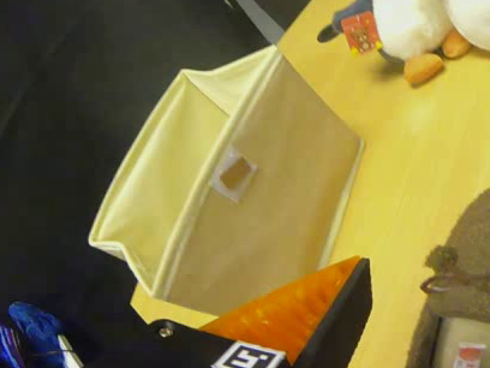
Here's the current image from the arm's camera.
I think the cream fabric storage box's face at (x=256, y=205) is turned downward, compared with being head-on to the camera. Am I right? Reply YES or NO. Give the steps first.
Normal (right, down, forward): [0.62, 0.10, -0.78]
Result: YES
